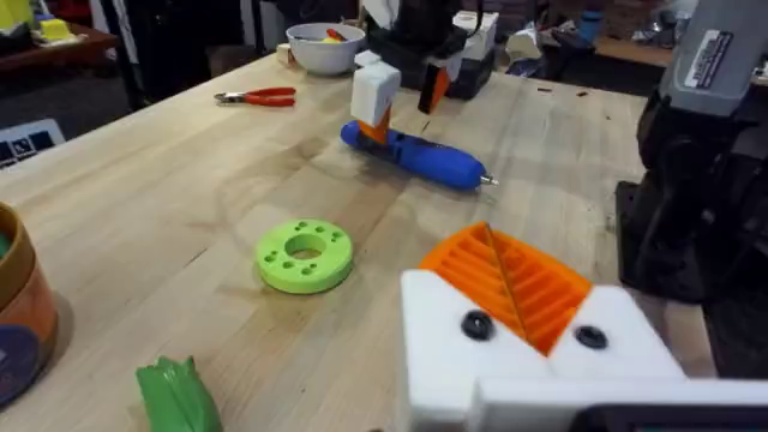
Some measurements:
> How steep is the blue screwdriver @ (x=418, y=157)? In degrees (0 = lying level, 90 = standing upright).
4°
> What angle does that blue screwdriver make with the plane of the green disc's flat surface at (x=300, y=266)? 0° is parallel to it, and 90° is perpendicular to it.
4°
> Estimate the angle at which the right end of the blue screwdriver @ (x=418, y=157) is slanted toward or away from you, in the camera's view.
28° toward
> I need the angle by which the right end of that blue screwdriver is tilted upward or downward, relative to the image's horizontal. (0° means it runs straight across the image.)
16° down
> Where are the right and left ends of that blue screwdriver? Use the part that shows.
(x=498, y=181) and (x=339, y=134)
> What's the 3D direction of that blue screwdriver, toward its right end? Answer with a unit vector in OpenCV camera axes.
(0.82, 0.31, -0.48)
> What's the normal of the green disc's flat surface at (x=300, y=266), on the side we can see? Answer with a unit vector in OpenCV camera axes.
(0.05, -0.80, -0.60)
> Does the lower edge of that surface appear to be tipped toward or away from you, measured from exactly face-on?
toward
